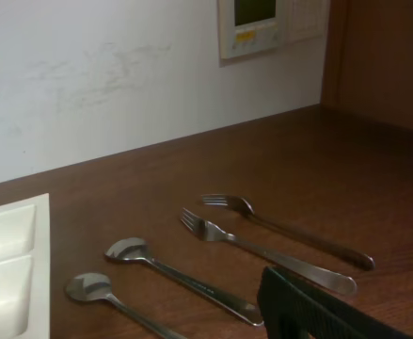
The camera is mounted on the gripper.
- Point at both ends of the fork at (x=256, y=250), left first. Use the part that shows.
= (x=179, y=219) and (x=356, y=290)
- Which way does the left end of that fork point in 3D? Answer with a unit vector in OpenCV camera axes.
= x=-0.85, y=-0.22, z=0.48
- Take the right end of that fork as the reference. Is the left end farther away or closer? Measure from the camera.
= Farther away
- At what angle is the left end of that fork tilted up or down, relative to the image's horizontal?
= Up by 22°
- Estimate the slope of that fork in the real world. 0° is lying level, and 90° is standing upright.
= 1°
